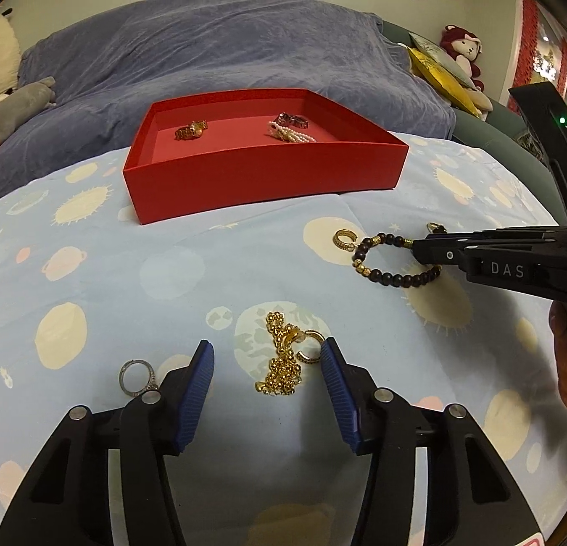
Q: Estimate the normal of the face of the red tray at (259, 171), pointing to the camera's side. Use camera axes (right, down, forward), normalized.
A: [0.32, 0.75, -0.57]
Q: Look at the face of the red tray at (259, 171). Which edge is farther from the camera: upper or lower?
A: Lower
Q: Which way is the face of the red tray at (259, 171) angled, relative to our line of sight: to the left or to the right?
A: Right
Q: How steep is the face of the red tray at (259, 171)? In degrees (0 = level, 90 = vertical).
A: 90°
